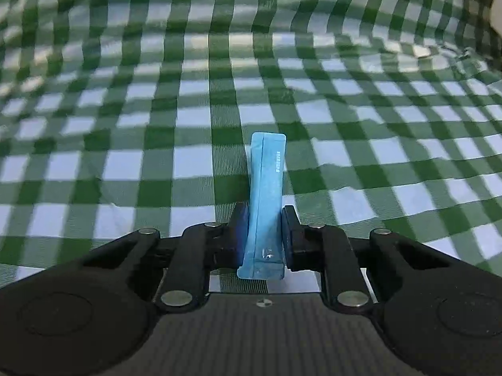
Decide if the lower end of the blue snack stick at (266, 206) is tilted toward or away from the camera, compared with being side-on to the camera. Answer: toward
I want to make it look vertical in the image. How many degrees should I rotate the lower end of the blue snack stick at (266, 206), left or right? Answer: turn it 3 deg right
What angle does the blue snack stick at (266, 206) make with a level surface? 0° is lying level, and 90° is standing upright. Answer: 5 deg
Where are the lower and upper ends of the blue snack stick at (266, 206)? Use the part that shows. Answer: (262, 280) and (270, 132)
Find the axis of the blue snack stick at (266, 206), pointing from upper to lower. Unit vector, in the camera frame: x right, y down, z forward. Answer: x=-0.08, y=0.82, z=-0.56
